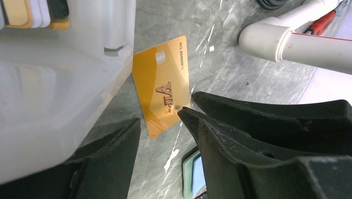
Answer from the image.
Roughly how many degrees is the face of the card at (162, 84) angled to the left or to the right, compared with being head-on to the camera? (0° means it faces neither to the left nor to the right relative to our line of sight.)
To the right by 40°
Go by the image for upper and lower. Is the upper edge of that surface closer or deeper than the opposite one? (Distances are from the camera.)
Closer
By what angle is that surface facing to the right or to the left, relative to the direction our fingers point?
To the right by 42°
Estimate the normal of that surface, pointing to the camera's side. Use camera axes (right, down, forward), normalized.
[0.65, 0.41, -0.64]
